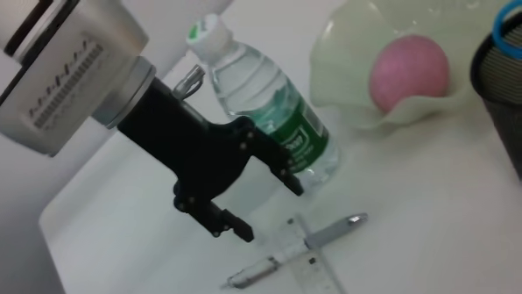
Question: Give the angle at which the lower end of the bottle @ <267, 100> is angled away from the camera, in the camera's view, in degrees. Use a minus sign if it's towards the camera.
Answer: 20

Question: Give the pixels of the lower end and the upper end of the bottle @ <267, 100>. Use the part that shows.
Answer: <335, 172> and <195, 24>

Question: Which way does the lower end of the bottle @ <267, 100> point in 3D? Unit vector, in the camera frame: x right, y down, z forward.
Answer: (0.66, 0.65, 0.38)

